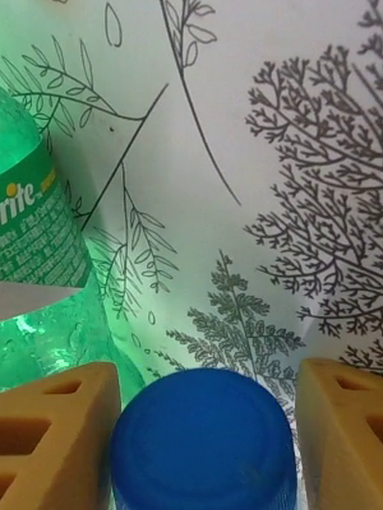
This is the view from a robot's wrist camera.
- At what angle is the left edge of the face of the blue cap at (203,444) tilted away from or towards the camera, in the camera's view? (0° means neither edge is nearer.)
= 3° away from the camera
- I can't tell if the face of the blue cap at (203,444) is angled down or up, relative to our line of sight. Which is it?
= up
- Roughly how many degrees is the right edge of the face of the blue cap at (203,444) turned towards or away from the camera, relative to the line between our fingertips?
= 2° towards the camera
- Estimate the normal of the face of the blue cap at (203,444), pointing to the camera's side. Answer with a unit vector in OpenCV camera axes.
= (-0.06, -0.77, -0.63)
